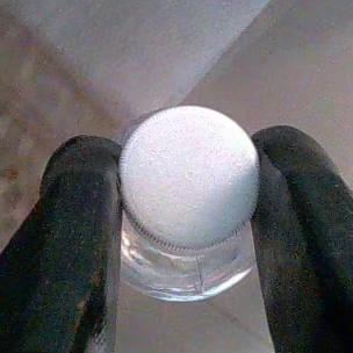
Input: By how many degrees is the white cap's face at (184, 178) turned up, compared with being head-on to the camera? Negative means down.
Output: -11
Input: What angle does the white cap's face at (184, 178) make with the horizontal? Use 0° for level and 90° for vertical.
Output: 6 deg
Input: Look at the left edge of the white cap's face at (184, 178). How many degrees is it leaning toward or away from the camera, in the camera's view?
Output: 6 deg away
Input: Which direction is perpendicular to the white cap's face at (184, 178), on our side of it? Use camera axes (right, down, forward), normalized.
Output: [-0.11, 0.19, -0.98]
